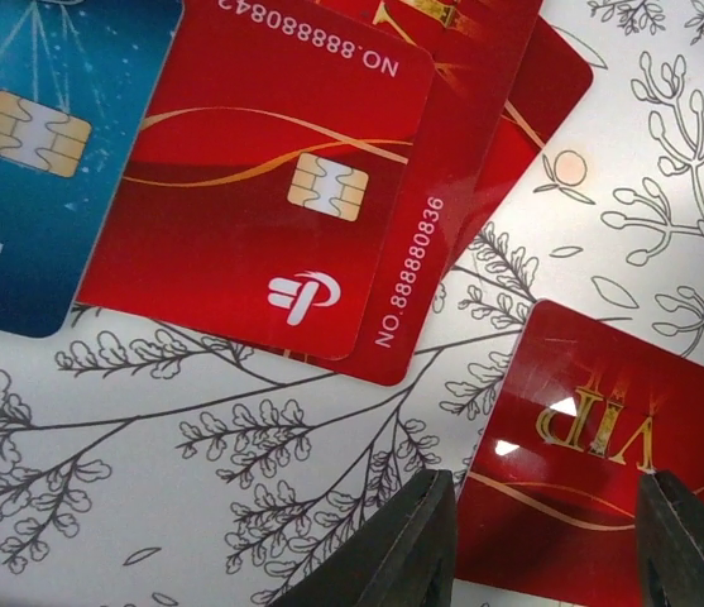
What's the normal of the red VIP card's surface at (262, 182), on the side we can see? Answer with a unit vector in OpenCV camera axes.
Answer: [0.02, 0.06, -1.00]
